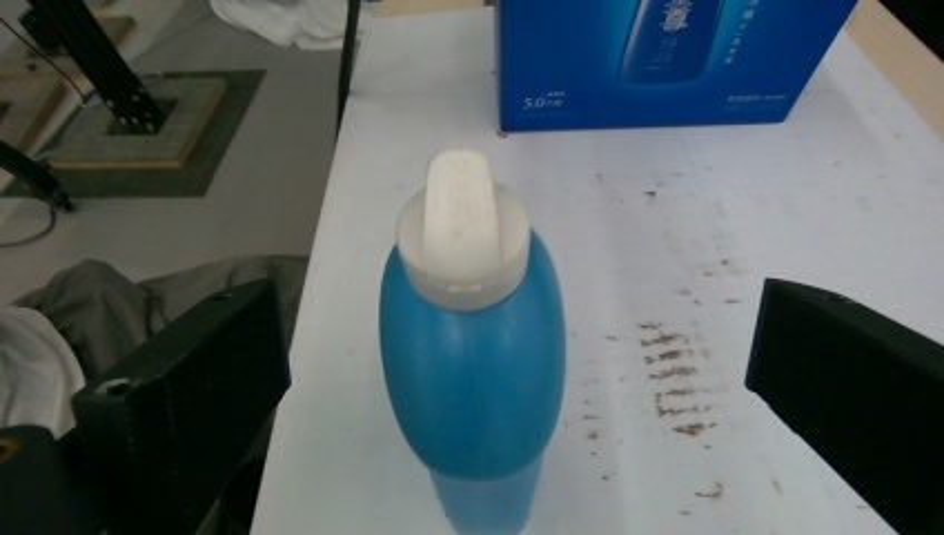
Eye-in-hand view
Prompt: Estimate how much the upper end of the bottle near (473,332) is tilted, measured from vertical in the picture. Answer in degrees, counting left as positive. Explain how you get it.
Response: Ends: upper (465,149); lower (482,533)
Result: 2

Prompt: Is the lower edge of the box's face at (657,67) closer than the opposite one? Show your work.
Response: Normal (right, down, forward): [0.00, 0.81, -0.58]
Result: no

